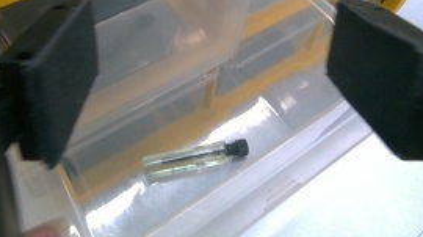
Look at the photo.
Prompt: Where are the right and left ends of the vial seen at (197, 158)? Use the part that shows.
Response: (248, 146) and (144, 170)

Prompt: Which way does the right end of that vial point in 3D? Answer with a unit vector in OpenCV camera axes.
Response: [0.96, -0.21, 0.17]

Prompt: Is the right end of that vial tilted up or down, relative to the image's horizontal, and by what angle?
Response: 13° up

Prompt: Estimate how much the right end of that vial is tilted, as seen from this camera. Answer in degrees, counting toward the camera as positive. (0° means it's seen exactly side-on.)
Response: -6

